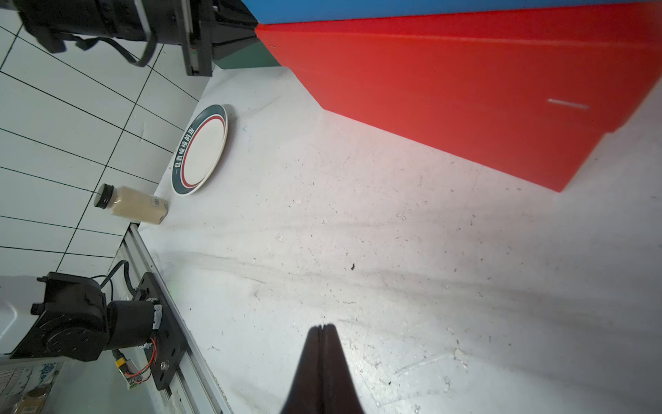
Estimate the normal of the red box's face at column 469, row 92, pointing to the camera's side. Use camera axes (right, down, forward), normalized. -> [-0.53, 0.85, 0.04]
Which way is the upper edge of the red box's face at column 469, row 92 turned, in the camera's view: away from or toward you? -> toward me
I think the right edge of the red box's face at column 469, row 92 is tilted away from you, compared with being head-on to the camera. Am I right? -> no
